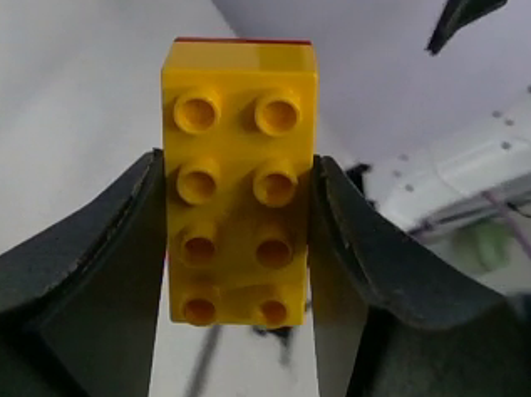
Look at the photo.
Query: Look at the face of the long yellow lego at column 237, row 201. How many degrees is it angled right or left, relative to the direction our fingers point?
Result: 0°.
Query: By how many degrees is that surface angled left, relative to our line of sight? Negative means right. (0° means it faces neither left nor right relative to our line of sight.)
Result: 3
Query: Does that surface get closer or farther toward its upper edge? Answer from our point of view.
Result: Closer.
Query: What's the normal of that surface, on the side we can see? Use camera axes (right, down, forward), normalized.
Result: x=-0.01, y=0.49, z=-0.87
